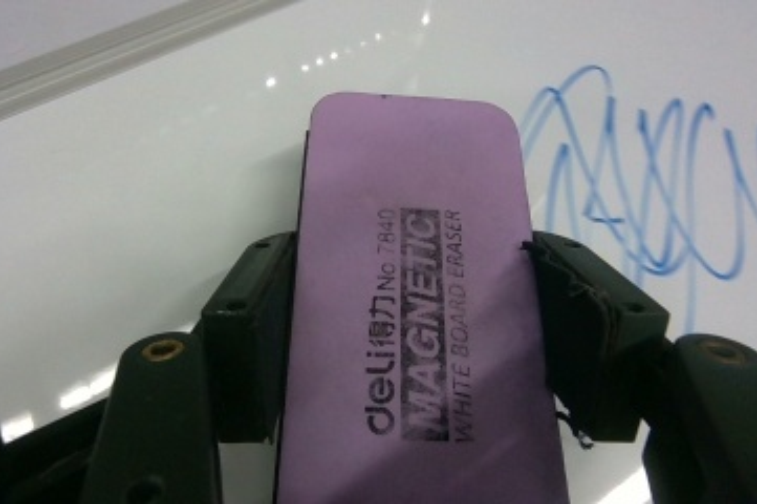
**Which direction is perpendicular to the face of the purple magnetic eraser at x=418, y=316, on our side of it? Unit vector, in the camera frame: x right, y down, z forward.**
[0.08, -0.38, -0.92]

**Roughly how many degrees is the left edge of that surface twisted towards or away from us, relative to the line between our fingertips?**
Towards us by 3 degrees

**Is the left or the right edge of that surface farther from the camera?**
The right edge

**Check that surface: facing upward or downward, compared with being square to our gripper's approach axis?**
Upward

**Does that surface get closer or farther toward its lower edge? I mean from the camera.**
Closer

